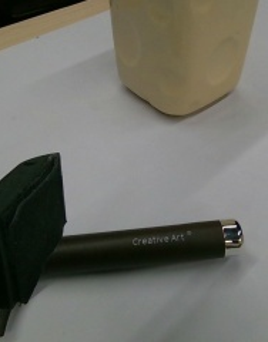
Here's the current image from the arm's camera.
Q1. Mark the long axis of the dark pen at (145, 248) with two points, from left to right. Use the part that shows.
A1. (42, 260) and (243, 236)

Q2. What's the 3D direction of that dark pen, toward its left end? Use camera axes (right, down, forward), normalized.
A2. [-0.99, 0.12, 0.08]

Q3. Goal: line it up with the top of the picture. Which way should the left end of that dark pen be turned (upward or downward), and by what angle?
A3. Turn it up by 7°

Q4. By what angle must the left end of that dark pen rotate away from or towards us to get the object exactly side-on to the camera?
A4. Turn it towards us by 4°

